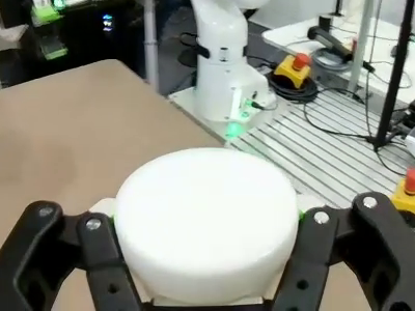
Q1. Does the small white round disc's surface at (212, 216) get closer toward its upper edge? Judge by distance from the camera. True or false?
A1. False.

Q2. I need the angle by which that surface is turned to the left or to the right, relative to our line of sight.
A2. Left by 4°.

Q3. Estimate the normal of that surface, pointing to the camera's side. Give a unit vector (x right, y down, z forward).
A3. (-0.06, -0.80, -0.60)

